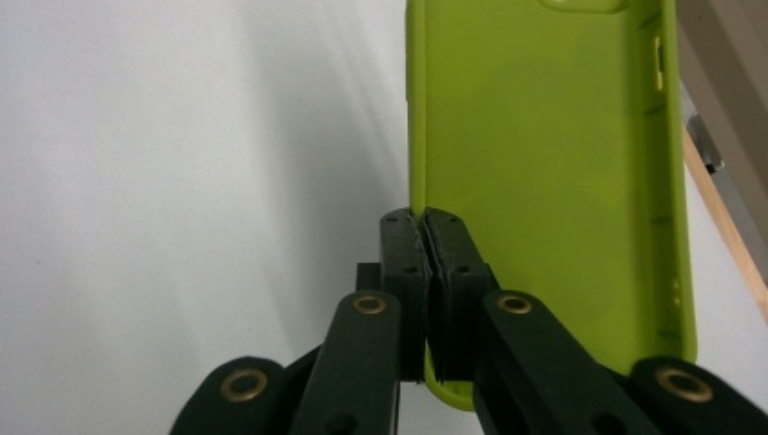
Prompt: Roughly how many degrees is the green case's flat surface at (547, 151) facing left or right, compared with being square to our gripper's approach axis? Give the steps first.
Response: Normal (right, down, forward): (0.03, -0.05, -1.00)
Fingers: (-0.01, -0.30, 0.96)
Result: right by 1 degree

